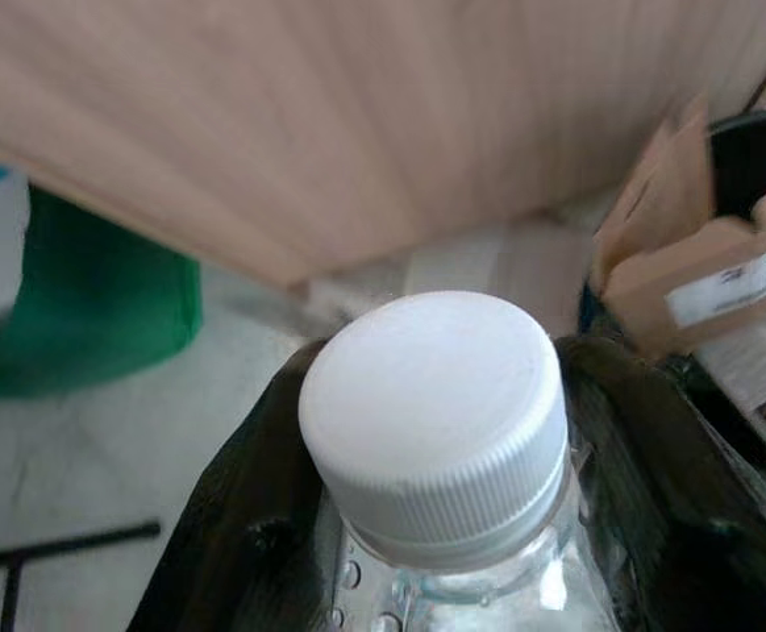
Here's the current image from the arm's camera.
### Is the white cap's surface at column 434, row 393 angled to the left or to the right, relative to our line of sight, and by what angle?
to the left by 9 degrees

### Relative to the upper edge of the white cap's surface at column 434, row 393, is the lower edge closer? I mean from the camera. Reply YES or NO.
YES

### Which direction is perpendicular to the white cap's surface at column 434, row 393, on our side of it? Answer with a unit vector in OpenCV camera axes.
(-0.19, -0.72, -0.67)

